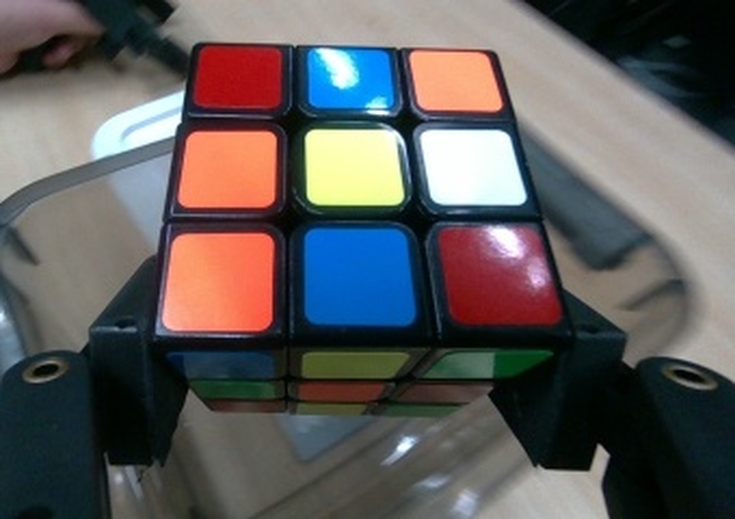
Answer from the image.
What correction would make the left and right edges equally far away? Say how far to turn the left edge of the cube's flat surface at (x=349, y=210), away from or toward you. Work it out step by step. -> Normal (right, down, forward): [0.16, -0.42, -0.89]
Result: turn it away from me by 8 degrees
